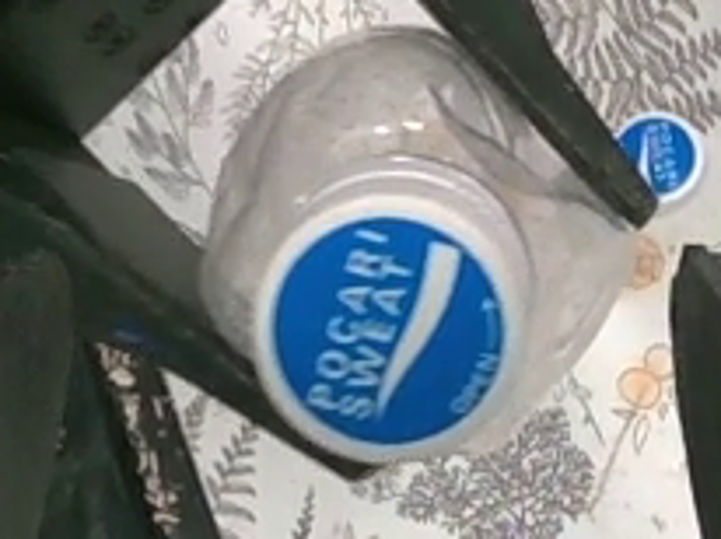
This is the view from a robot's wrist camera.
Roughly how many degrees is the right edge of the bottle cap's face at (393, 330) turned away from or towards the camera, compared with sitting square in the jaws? towards by 5 degrees
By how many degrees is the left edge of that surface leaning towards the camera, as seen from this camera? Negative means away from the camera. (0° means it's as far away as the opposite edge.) -5
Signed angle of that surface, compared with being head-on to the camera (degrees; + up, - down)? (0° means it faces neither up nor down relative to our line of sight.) -11
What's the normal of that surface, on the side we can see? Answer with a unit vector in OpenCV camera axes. (-0.11, 0.15, -0.98)
